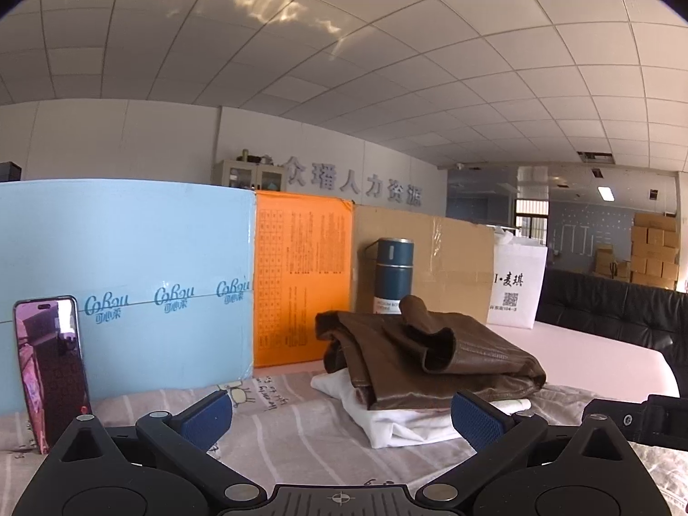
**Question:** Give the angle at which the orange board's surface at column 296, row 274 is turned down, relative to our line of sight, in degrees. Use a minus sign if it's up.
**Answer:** 5

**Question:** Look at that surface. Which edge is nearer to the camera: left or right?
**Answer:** left

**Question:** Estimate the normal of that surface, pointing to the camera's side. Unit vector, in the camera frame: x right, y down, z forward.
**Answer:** x=0.51, y=0.04, z=-0.86

